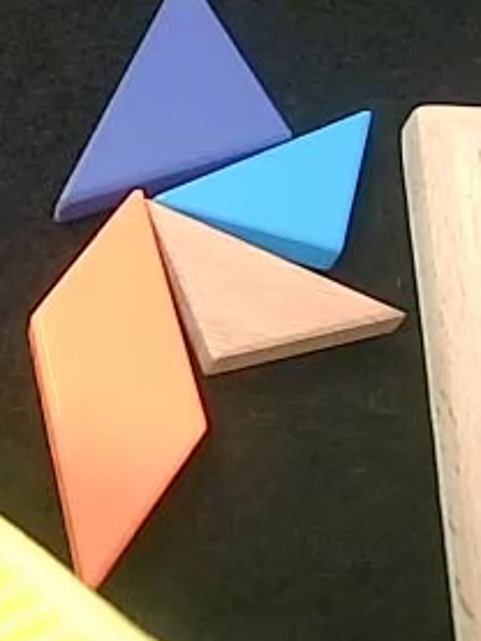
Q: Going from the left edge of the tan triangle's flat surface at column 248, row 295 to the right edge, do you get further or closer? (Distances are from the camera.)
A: Further.
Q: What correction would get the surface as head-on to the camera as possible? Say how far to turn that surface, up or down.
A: Turn it down by 28°.
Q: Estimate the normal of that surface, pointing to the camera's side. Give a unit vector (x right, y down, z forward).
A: [0.26, -0.43, -0.87]
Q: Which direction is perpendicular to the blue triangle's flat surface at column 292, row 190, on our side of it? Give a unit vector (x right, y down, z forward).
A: [0.21, -0.45, -0.87]
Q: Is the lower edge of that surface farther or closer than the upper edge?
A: Closer.
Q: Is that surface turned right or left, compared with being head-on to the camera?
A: Right.
